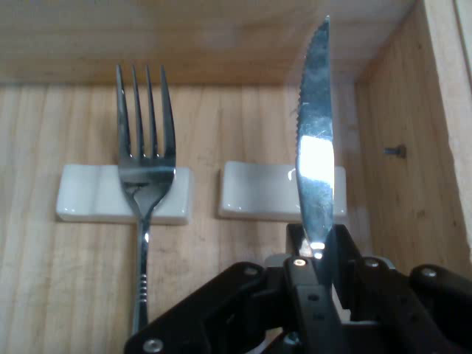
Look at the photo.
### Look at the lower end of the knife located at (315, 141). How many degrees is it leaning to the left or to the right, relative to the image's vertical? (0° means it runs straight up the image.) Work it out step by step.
Ends: lower (317, 259); upper (314, 17)
Result: Right by 1°.

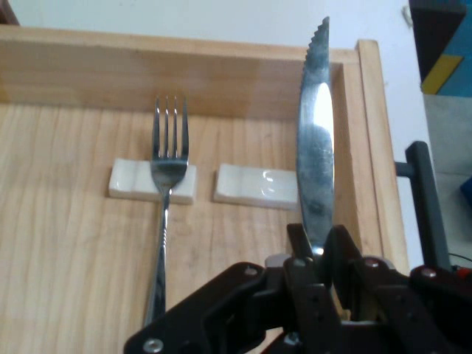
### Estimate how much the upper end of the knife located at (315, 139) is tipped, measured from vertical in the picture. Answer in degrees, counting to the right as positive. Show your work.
Ends: upper (316, 18); lower (316, 254)
Result: 0

